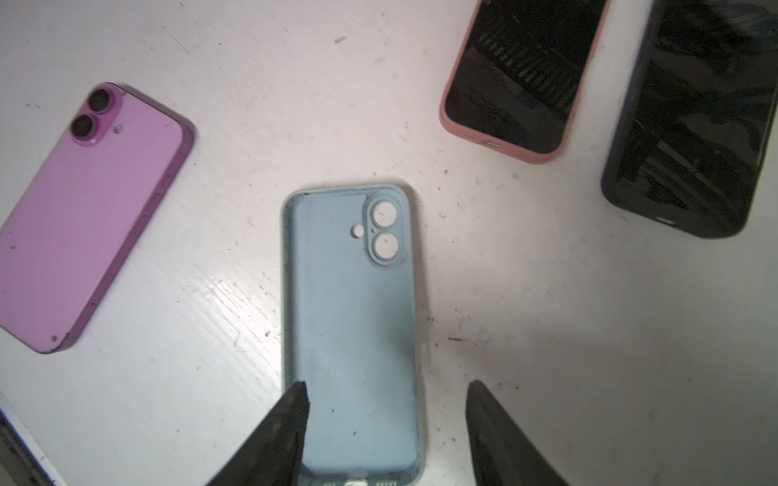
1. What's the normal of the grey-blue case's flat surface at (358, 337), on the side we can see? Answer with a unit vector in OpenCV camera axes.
(-0.03, -0.10, -0.99)
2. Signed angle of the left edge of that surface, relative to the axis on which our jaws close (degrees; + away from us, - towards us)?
3
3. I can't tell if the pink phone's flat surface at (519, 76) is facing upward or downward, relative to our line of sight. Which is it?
up
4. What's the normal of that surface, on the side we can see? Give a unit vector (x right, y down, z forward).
(-0.05, -0.10, -0.99)
